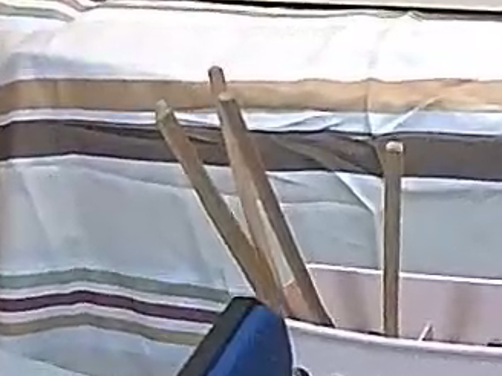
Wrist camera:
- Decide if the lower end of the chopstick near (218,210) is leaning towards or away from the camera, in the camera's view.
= Away.
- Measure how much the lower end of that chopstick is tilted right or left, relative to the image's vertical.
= 31° right.
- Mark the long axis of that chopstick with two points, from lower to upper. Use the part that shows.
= (284,314) and (156,103)
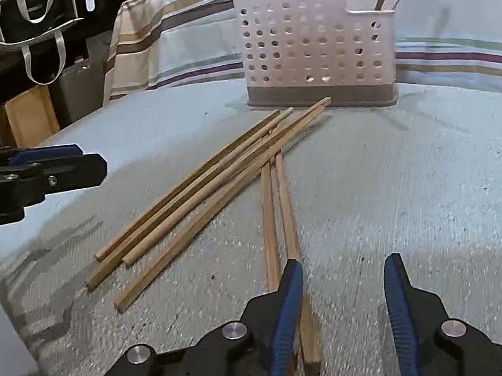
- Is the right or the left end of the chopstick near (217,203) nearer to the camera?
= Left.
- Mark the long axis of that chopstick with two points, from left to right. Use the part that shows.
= (117,310) and (326,104)
